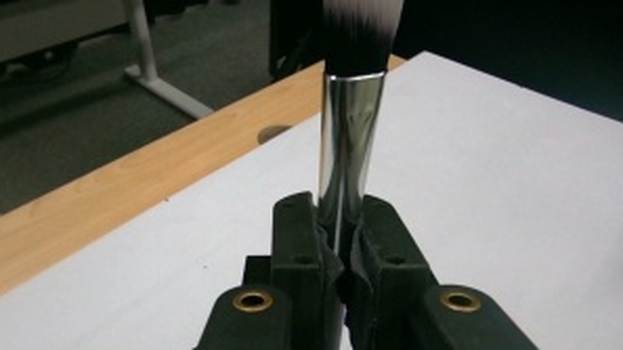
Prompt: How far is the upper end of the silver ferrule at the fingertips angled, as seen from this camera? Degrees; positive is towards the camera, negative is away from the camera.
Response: 26

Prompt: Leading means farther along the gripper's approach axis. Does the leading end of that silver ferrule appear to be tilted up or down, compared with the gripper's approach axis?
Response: down

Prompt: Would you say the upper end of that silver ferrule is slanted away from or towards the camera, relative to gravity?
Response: away

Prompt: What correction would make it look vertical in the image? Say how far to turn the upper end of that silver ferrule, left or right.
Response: turn it 7° left

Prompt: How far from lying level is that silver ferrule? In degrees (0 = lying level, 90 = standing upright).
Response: 79°

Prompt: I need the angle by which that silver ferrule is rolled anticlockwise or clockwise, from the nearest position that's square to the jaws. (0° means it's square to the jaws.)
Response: 3° clockwise

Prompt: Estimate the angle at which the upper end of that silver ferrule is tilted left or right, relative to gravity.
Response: 0°

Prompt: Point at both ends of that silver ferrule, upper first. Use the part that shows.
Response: <357, 69> and <333, 252>

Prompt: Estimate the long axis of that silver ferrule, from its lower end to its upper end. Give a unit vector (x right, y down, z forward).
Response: [0.07, -0.89, -0.45]

